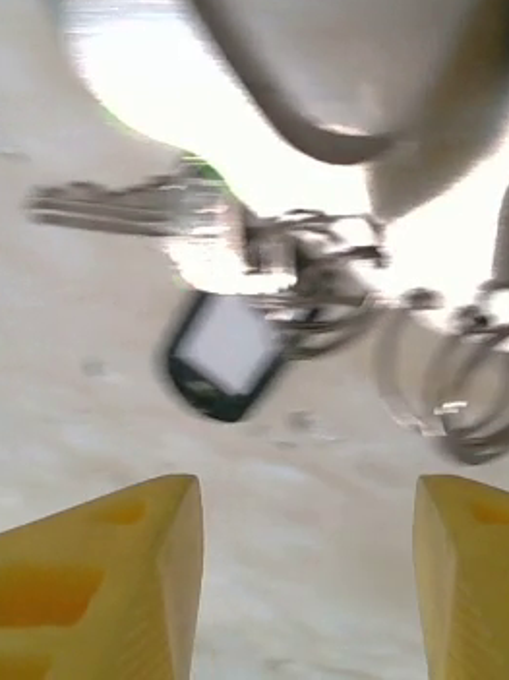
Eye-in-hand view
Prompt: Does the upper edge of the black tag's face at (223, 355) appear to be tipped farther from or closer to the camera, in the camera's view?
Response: closer to the camera

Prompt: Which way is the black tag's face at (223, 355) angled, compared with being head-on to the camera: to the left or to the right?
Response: to the left

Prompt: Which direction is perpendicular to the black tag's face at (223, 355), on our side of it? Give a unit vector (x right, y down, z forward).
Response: [-0.41, 0.57, -0.71]

